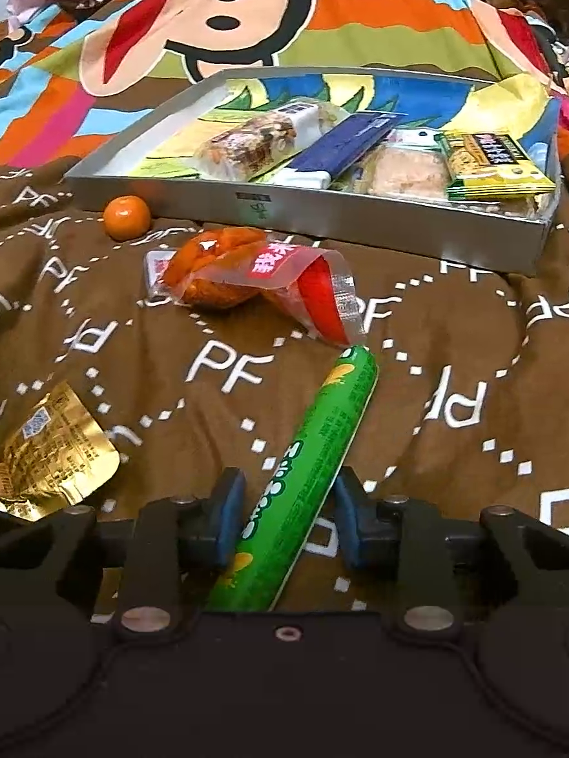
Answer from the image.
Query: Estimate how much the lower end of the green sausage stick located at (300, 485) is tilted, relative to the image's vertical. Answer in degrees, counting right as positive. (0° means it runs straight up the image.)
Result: -25
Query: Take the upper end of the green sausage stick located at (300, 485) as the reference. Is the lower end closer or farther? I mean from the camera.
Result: Closer
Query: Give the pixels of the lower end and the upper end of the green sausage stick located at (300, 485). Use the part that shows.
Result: (233, 621) and (364, 346)
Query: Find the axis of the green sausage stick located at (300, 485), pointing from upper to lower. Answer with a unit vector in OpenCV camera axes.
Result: x=-0.36, y=0.58, z=-0.73
